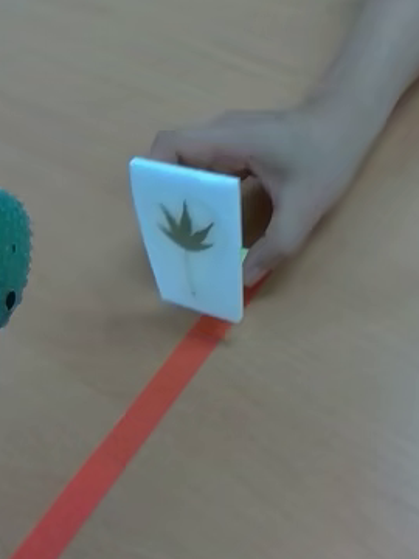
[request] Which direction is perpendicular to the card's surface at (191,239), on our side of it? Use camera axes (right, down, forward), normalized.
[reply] (-0.45, 0.60, -0.66)
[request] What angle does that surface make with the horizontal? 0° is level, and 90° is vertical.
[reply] 69°.
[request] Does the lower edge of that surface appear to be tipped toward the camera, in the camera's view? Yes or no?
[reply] No.
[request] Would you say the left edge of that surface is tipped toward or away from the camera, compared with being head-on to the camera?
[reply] Away.
